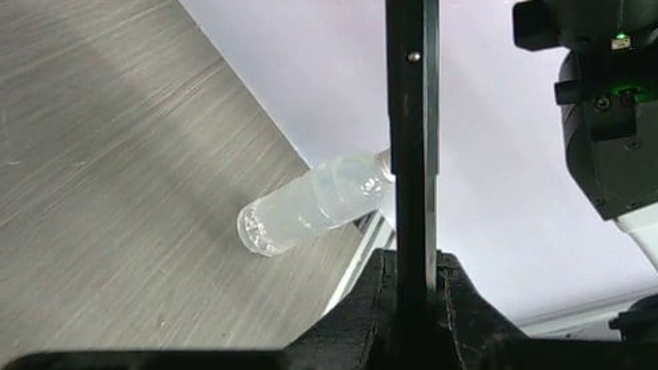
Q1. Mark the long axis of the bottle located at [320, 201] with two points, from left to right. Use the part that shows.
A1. [241, 240] and [395, 163]

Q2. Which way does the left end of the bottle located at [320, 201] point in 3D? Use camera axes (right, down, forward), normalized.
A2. [-0.74, 0.39, 0.55]

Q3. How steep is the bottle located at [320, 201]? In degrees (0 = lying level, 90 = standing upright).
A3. 85 degrees

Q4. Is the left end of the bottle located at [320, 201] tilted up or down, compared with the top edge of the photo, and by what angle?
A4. down by 27 degrees

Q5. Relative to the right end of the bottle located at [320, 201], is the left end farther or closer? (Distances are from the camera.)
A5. farther

